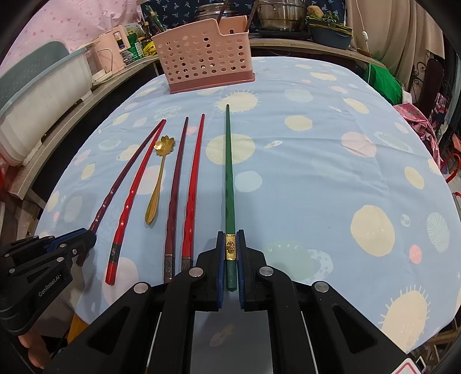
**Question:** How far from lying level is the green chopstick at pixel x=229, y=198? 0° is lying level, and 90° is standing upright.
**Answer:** 3 deg

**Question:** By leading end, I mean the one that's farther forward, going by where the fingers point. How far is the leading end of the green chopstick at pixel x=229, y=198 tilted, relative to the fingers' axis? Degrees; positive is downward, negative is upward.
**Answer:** -36

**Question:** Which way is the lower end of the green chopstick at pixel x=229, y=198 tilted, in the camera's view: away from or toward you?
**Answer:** toward

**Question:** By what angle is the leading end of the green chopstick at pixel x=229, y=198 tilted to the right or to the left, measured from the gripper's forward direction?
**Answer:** 2 deg left

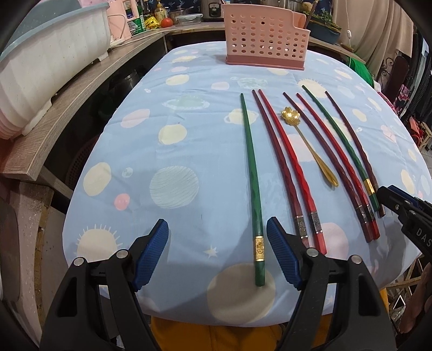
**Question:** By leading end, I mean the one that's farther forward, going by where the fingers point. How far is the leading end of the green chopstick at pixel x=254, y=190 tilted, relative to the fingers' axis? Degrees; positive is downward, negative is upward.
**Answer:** -42

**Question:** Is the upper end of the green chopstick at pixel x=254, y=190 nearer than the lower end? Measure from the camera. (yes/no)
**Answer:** no

